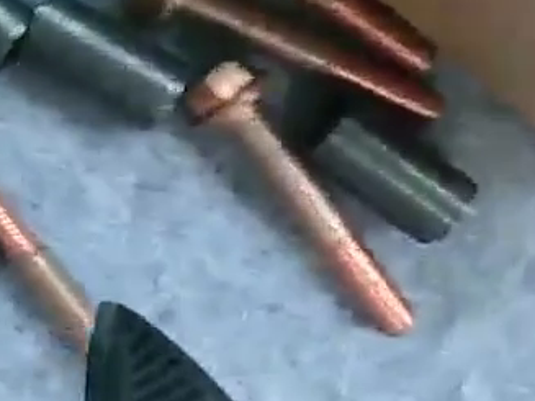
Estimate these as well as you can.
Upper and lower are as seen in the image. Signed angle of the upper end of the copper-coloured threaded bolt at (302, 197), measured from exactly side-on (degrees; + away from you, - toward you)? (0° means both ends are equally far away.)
-19
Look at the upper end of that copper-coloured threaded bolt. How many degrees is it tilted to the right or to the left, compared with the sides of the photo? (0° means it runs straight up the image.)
To the left by 37°.
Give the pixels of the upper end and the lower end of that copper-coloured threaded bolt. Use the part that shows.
(209, 73) and (405, 333)
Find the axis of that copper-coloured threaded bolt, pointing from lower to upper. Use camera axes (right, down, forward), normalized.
x=-0.56, y=-0.77, z=-0.30
